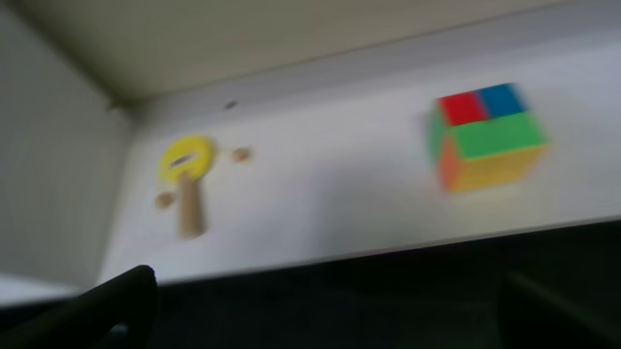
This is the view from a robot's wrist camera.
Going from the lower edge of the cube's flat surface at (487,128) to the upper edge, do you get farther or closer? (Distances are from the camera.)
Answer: Farther
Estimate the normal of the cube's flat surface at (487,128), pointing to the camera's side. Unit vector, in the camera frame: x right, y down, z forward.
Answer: [-0.20, -0.46, -0.87]
